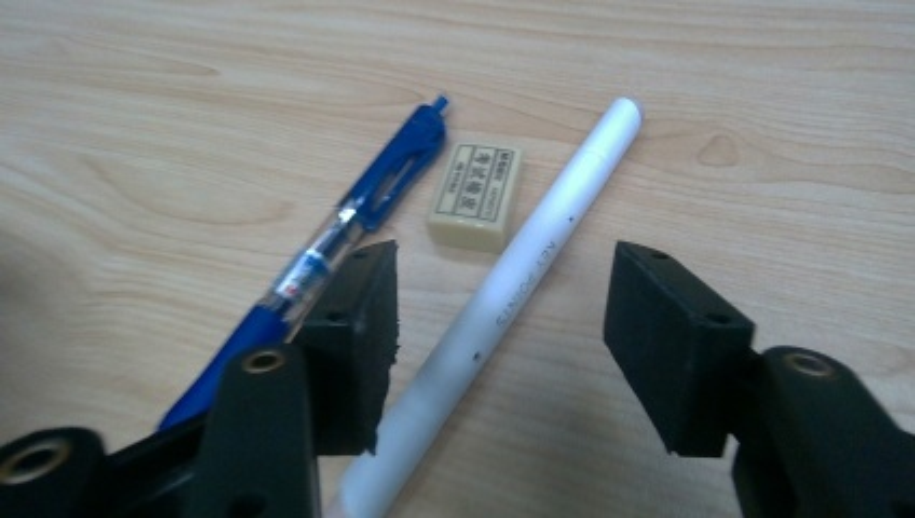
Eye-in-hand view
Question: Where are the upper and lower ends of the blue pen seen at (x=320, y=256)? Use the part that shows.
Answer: (x=450, y=102) and (x=170, y=435)

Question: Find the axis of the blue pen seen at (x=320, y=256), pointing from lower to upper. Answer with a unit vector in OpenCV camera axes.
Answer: [0.51, -0.75, 0.41]

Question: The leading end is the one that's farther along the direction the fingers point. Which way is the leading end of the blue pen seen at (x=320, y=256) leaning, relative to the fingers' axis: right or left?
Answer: Right.

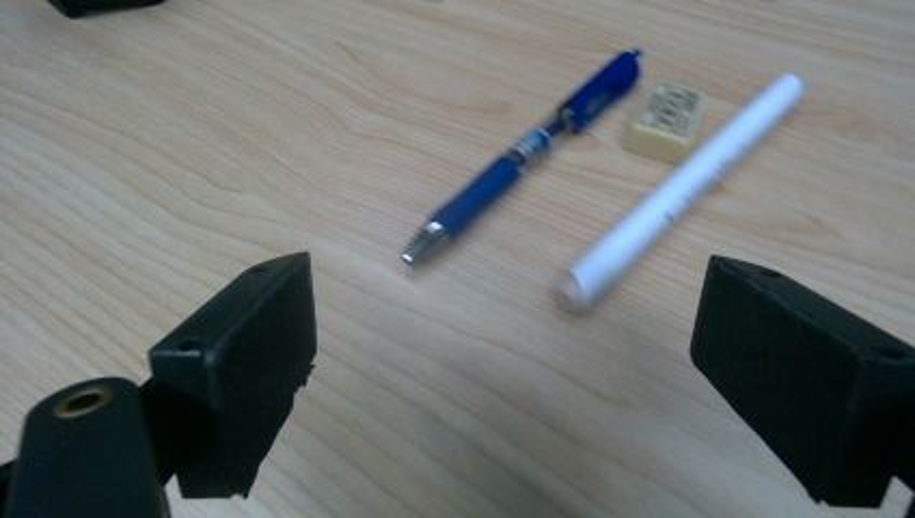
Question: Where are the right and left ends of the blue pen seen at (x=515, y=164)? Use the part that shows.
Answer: (x=642, y=55) and (x=404, y=260)

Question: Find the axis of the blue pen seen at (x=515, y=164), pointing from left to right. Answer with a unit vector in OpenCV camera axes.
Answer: [0.68, -0.62, 0.38]

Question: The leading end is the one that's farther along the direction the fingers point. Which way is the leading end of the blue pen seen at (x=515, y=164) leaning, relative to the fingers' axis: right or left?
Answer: Right.

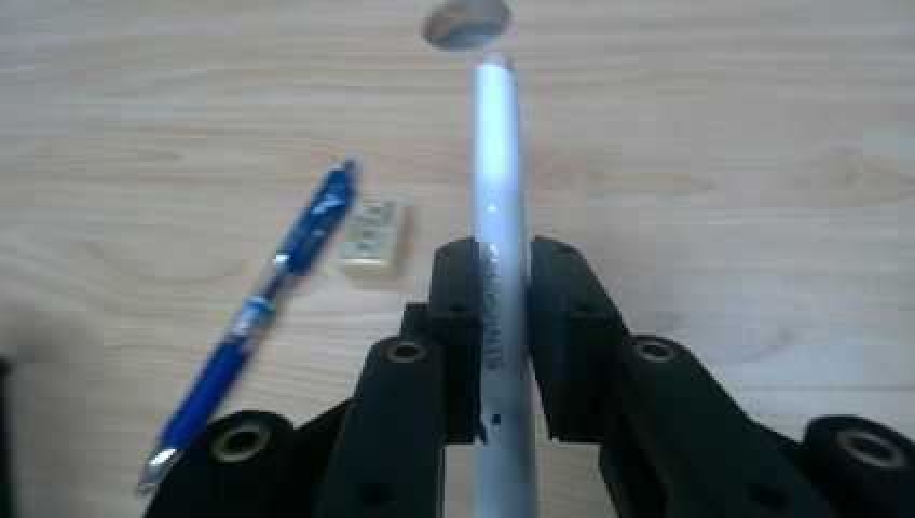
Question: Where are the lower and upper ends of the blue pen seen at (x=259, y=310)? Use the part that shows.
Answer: (x=139, y=490) and (x=355, y=165)

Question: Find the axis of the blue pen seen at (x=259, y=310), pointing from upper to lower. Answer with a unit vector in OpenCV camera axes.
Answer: [-0.41, 0.82, -0.40]

